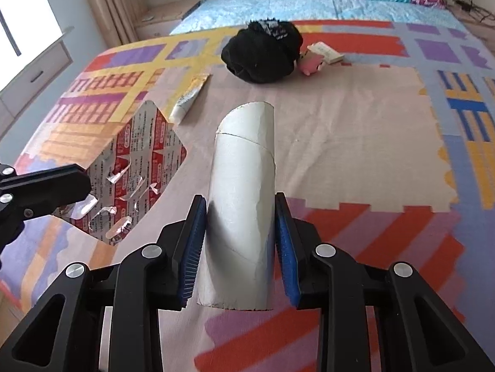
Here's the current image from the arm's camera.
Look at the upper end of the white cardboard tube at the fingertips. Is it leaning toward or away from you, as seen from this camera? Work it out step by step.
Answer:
Ends: upper 245,100; lower 235,310
Axis, lower to upper (right, down, forward): [0.03, -0.93, 0.36]
Result: away
